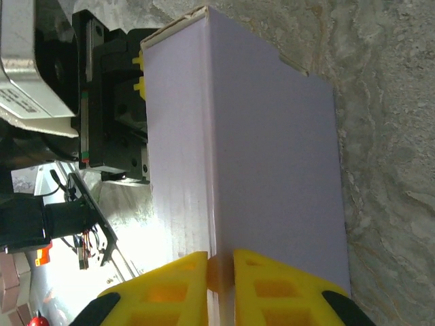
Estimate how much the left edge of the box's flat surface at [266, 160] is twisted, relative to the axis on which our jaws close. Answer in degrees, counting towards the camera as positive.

49

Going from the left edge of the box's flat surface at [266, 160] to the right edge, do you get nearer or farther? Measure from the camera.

farther

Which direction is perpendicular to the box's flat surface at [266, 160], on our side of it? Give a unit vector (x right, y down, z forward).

x=0.75, y=-0.07, z=-0.66

